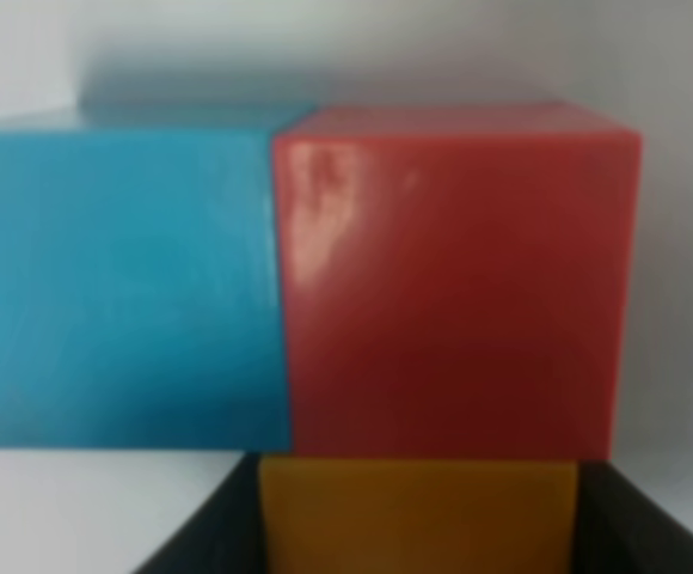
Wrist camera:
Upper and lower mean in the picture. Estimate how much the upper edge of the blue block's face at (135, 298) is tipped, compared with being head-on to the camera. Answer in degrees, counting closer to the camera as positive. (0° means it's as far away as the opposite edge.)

20

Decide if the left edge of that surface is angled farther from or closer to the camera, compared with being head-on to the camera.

farther from the camera

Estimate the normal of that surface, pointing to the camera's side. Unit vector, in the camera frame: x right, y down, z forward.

x=-0.11, y=0.31, z=-0.94

